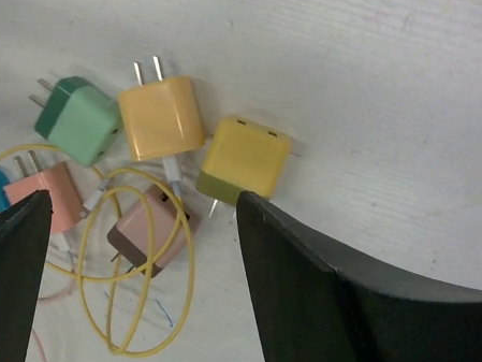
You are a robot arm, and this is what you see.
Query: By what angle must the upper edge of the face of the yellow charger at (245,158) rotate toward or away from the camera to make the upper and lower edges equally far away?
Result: Turn it away from the camera by 8°
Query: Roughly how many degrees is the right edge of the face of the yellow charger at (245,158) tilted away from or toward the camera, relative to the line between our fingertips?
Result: Toward the camera by 17°
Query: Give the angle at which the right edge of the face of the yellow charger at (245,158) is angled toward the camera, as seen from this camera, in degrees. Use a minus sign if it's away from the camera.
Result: 5
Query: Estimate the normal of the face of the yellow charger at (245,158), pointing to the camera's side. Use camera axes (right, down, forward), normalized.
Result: [-0.09, 0.19, -0.98]
